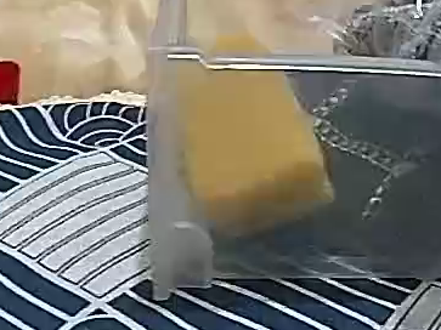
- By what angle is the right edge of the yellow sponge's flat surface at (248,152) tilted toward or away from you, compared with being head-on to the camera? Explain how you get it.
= Normal (right, down, forward): x=0.06, y=0.53, z=-0.85
Result: away from me by 6°
